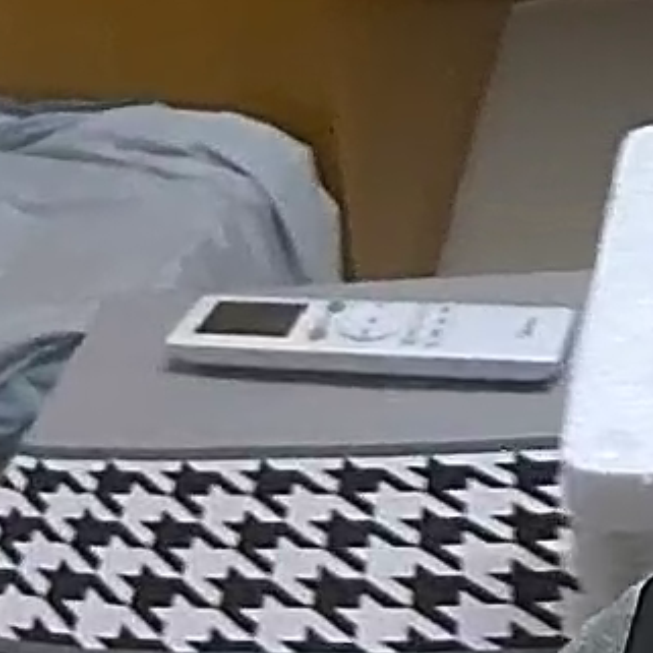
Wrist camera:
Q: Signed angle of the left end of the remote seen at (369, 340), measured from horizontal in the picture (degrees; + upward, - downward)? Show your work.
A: Ends: left (165, 331); right (574, 345)
Result: 2
